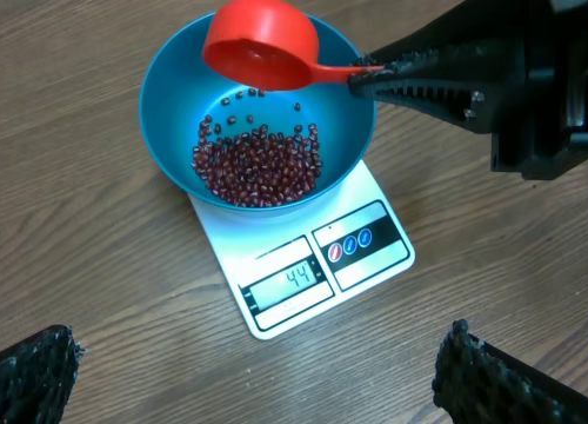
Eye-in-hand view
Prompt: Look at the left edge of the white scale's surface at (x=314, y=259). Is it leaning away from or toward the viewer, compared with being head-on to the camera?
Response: toward the viewer

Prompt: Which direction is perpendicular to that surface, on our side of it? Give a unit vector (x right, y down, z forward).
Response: [0.11, -0.22, -0.97]

